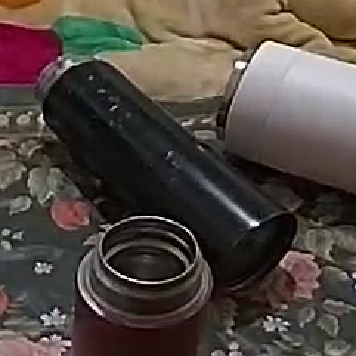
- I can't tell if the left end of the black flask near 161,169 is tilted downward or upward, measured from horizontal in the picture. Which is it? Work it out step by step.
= Ends: left 43,76; right 281,256
Result: up
